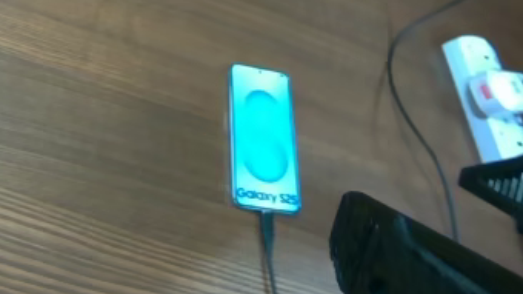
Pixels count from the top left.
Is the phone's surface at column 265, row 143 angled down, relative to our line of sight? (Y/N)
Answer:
N
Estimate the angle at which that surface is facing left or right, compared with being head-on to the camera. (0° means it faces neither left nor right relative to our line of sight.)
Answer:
Right by 34 degrees.
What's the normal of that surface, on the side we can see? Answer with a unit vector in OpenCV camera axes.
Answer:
x=0.53, y=-0.25, z=-0.81
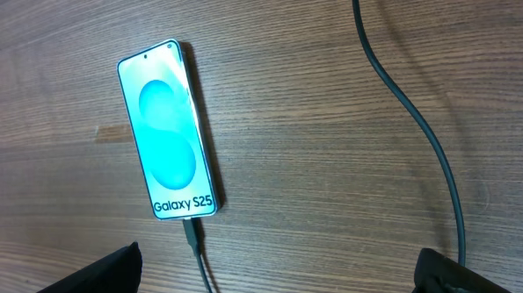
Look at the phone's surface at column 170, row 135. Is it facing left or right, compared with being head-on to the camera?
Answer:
Left.
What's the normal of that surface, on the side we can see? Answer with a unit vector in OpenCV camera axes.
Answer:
x=-0.37, y=0.11, z=-0.92
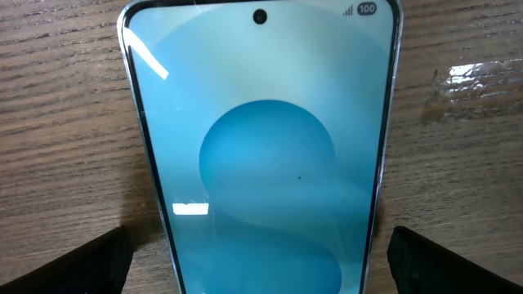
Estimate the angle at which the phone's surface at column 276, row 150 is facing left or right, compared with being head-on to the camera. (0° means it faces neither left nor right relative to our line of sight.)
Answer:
Right by 6 degrees.
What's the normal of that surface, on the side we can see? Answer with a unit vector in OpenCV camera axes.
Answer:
x=0.05, y=0.36, z=-0.93
